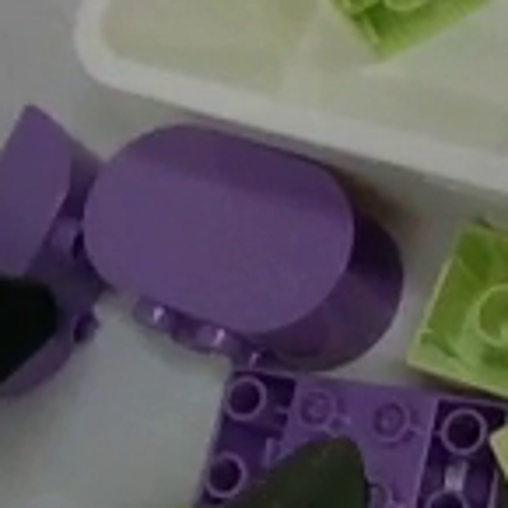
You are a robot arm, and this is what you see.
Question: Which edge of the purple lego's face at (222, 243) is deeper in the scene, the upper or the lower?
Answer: upper

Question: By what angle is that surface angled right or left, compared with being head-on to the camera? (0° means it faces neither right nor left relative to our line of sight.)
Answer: left by 28°

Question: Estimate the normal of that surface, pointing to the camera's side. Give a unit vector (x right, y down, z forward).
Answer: x=-0.43, y=-0.33, z=-0.84

